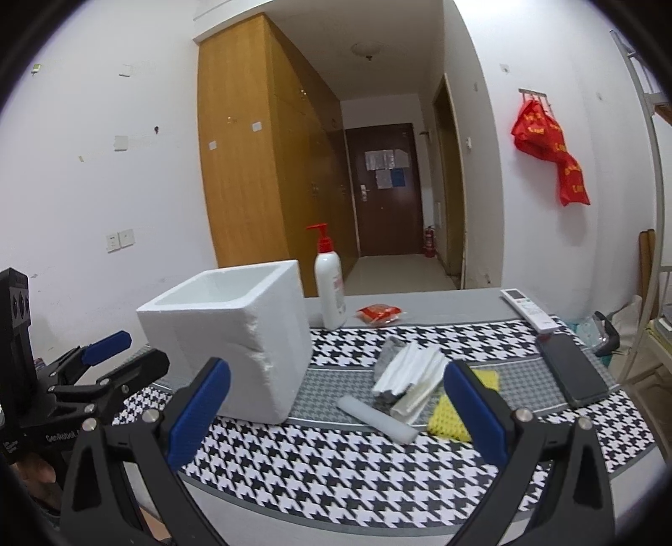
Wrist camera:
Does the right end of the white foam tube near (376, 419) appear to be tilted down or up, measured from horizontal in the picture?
Down
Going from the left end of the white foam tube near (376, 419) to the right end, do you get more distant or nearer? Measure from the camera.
Nearer
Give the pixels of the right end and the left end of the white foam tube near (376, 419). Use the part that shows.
(414, 439) and (339, 398)
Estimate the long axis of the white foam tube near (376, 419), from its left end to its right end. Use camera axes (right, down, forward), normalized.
(0.70, 0.12, -0.71)
